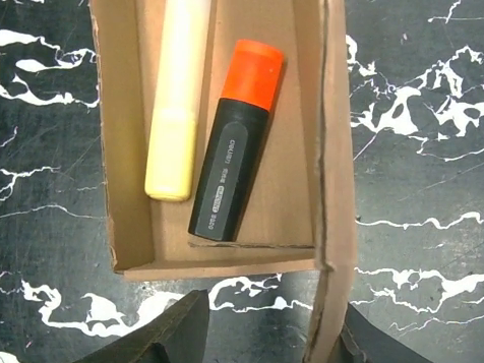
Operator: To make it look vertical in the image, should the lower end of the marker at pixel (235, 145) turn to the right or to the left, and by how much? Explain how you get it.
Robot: Ends: lower (211, 239); upper (262, 43)
Result: turn it 15° right
